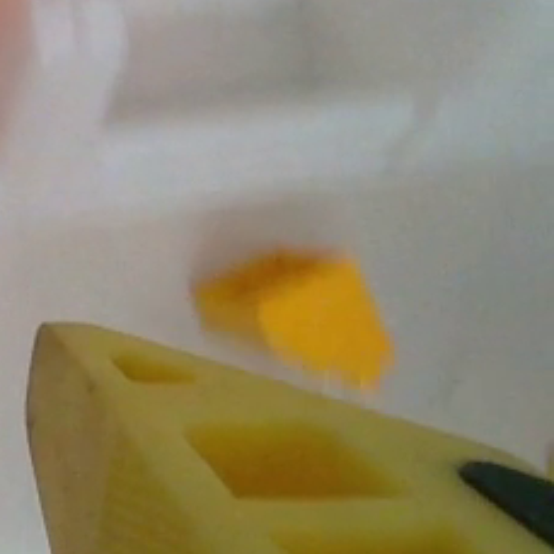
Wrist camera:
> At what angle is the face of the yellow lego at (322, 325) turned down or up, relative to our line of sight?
down by 8 deg
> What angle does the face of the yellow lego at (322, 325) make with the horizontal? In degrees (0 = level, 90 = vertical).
0 deg
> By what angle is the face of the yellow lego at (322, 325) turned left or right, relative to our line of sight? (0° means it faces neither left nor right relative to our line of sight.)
right by 37 deg
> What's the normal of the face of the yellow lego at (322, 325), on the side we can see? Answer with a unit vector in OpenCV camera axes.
x=0.57, y=0.08, z=-0.82
